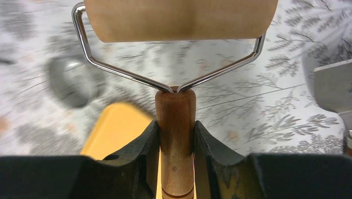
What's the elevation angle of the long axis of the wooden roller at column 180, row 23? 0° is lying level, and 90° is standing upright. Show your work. Ends: right column 273, row 23; left column 88, row 24
Axis, left to right (right, down, forward): [1.00, -0.03, 0.04]
Up: [-0.19, 0.32, -0.93]
Result: 14 deg
